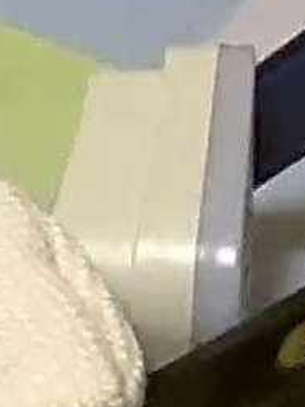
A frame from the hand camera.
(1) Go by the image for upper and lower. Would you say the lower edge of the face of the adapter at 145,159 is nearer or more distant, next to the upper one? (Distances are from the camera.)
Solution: Nearer
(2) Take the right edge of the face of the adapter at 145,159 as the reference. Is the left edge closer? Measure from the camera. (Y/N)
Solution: N
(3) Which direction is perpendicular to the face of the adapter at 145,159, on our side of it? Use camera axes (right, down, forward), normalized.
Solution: x=-0.22, y=-0.73, z=-0.65
